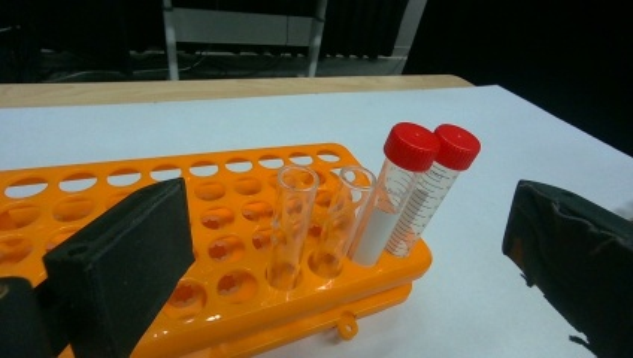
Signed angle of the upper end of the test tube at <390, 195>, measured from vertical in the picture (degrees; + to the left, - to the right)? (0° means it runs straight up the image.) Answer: -23
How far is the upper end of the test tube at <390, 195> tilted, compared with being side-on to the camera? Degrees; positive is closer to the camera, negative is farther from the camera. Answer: 40
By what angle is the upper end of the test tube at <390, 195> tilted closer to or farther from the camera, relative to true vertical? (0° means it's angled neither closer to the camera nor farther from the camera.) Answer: Closer to the camera by 1°.
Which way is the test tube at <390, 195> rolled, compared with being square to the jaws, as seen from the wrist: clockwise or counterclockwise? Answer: Clockwise.
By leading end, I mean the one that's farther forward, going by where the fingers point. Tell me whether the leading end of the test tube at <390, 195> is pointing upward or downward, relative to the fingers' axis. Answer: Downward.
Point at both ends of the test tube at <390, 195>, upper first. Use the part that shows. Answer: <420, 125> and <360, 264>
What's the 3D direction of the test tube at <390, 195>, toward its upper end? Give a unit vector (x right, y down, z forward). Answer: [0.17, -0.76, -0.63]
